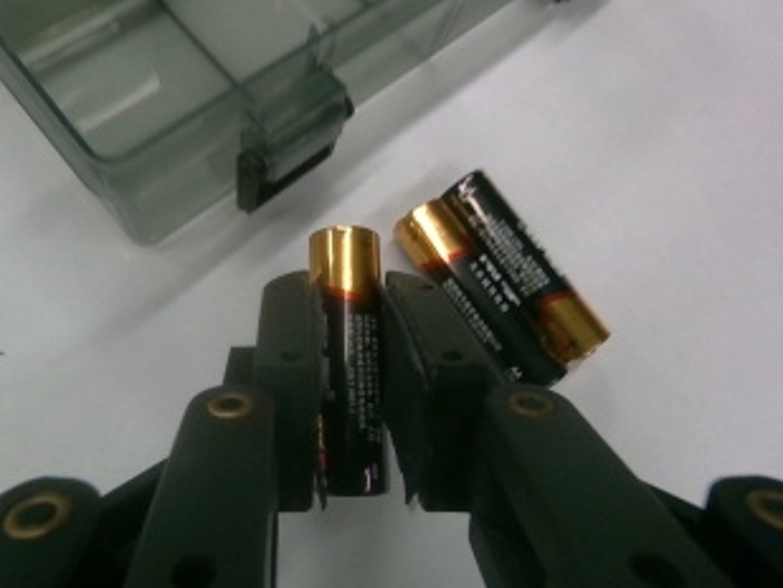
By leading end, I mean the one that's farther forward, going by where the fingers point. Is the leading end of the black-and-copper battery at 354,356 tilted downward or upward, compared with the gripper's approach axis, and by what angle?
up by 58 deg
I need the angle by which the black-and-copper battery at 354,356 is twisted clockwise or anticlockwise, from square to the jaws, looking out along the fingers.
anticlockwise by 1 deg
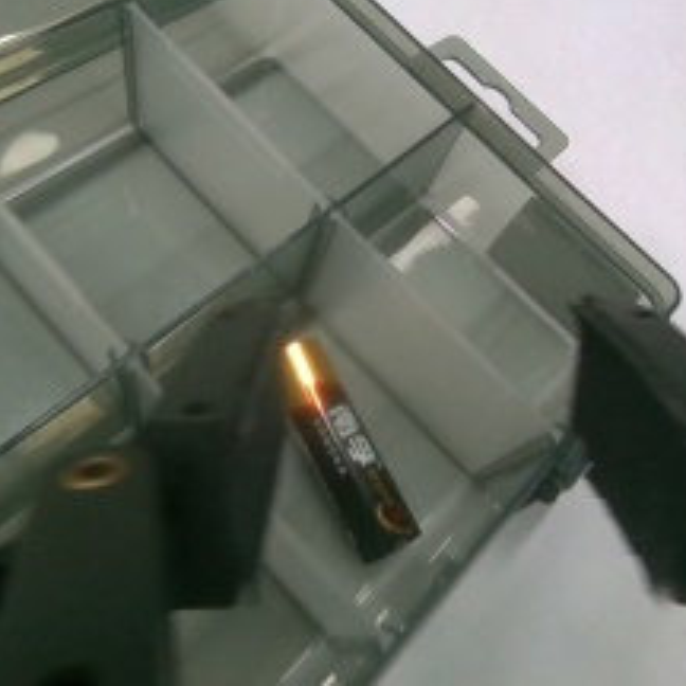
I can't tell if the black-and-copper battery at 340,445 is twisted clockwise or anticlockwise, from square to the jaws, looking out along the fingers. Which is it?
anticlockwise
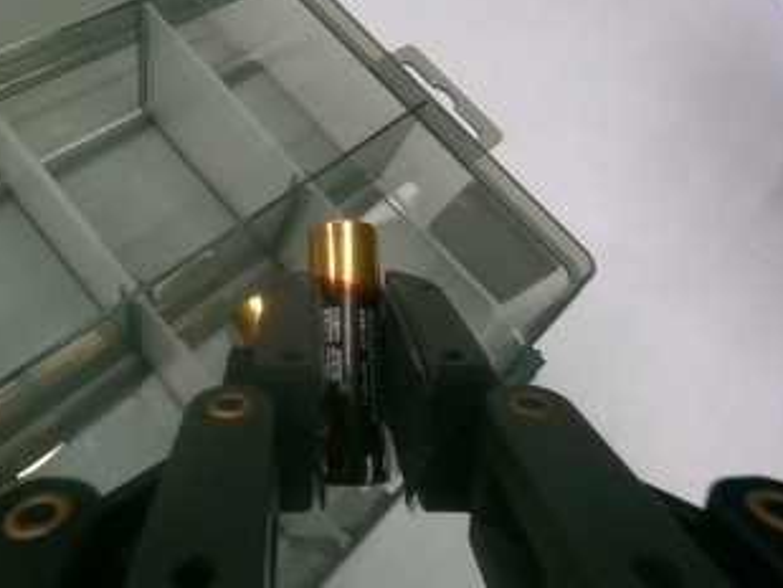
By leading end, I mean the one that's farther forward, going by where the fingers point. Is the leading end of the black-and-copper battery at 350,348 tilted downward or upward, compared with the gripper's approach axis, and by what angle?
up by 66 deg
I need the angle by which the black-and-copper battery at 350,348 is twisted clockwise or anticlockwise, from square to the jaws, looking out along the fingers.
anticlockwise by 3 deg
